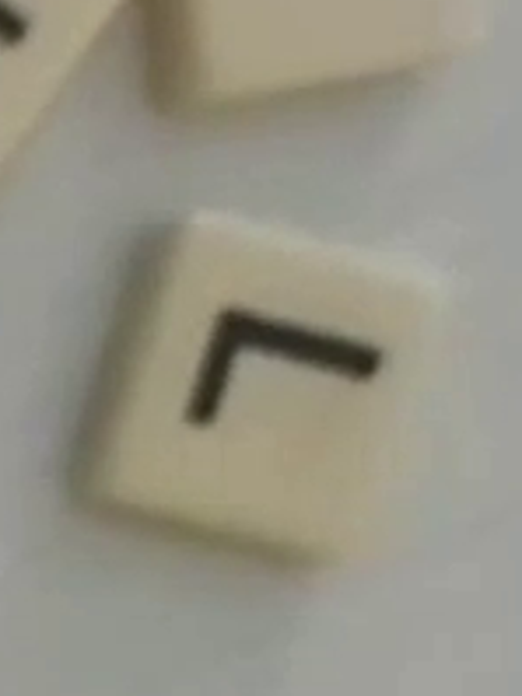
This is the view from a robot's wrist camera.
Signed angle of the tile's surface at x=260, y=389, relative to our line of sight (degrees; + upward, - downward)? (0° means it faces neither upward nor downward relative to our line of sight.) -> 4
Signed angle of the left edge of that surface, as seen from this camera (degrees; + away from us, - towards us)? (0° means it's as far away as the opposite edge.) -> -29
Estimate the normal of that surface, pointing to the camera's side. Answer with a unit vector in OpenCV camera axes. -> (0.48, -0.07, -0.88)
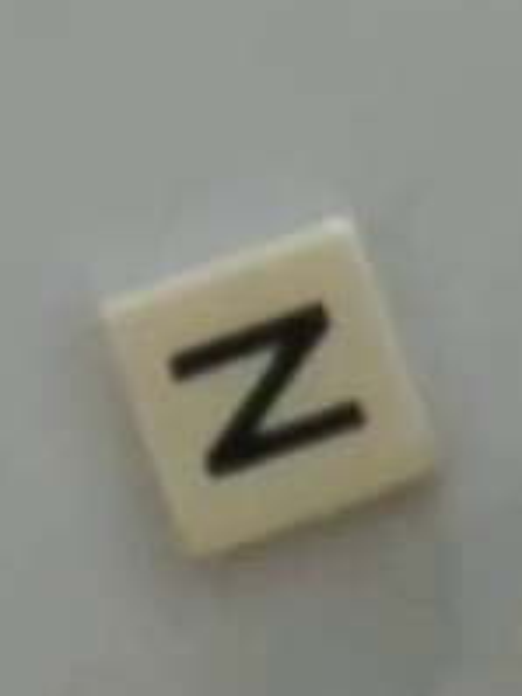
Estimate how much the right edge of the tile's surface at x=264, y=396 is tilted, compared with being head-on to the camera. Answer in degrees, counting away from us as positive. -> -1
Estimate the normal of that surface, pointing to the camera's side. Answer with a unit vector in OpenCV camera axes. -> (-0.02, 0.08, -1.00)
